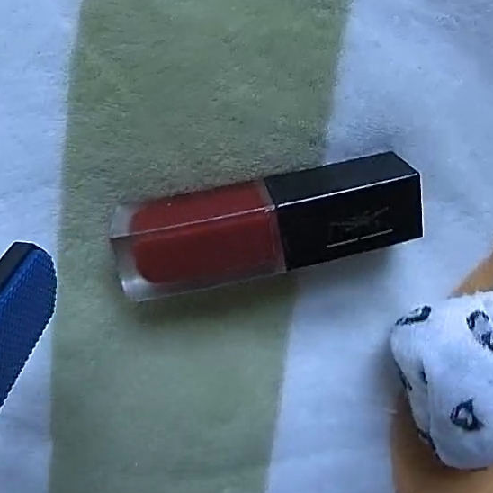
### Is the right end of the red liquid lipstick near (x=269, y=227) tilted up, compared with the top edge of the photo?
yep

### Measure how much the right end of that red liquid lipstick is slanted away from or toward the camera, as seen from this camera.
away by 4°

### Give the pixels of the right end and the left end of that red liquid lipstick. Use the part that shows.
(x=422, y=187) and (x=115, y=261)

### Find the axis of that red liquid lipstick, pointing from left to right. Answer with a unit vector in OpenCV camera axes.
(0.97, -0.23, 0.02)

